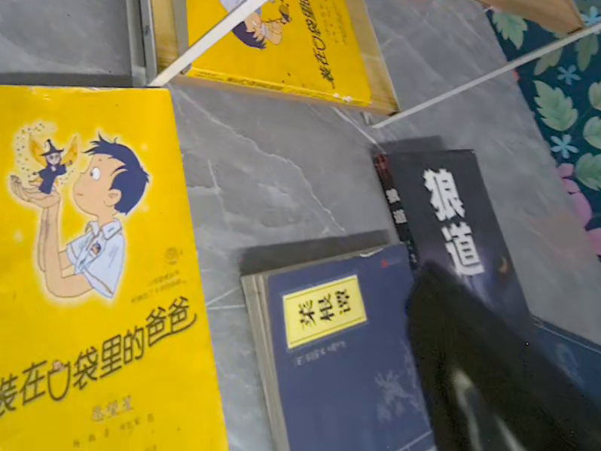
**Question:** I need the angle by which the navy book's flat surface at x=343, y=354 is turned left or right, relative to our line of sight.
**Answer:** 51 deg right

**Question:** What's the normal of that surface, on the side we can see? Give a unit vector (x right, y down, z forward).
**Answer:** (0.73, -0.12, -0.67)

